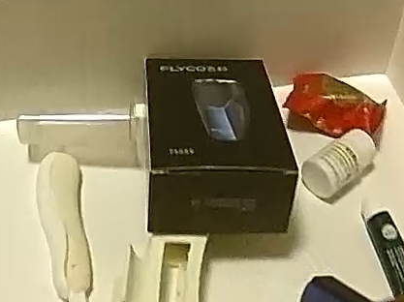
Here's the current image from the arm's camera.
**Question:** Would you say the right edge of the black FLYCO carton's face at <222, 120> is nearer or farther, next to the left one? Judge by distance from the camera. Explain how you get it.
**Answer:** Normal (right, down, forward): (0.08, -0.82, -0.57)
Result: farther

